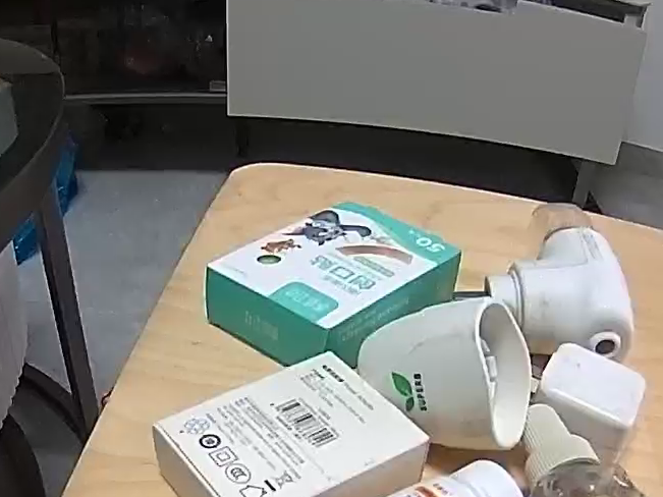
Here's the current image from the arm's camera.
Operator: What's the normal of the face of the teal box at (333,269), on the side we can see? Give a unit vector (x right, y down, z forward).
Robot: [0.07, -0.87, -0.49]
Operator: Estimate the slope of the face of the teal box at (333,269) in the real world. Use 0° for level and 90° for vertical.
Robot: 1 degree
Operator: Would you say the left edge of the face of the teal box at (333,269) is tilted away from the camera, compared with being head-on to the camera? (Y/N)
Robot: N
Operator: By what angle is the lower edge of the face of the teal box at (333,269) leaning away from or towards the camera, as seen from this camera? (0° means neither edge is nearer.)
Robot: Towards by 59 degrees
